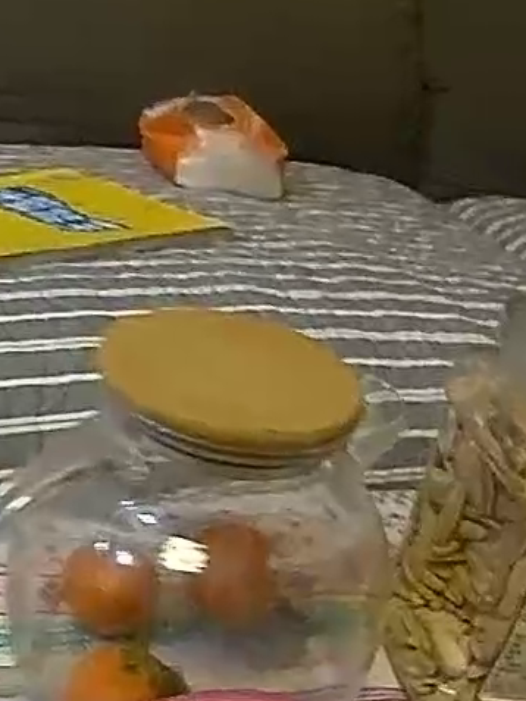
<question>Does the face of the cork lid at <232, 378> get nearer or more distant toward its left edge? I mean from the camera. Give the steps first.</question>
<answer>Normal (right, down, forward): x=0.16, y=-0.86, z=-0.47
Result: Nearer.</answer>
